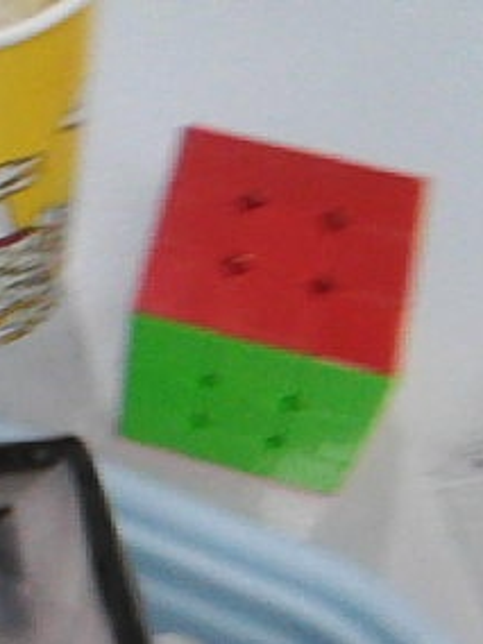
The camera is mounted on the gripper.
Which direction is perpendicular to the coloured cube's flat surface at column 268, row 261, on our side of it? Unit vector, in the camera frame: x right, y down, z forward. (0.19, -0.56, -0.80)
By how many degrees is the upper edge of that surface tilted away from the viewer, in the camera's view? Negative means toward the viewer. 38
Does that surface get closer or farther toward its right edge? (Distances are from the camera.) farther
